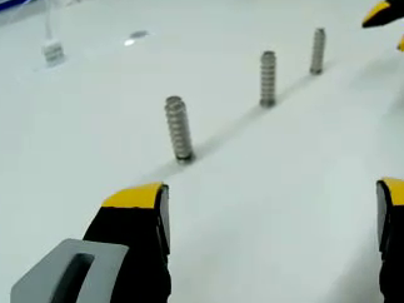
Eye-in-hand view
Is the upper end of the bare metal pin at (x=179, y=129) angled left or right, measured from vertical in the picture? left
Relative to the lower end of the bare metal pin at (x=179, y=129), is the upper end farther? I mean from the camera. no
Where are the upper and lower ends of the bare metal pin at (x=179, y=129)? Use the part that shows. (x=173, y=96) and (x=186, y=161)
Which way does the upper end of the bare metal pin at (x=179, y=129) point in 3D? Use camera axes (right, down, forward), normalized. x=-0.10, y=-0.71, z=-0.69
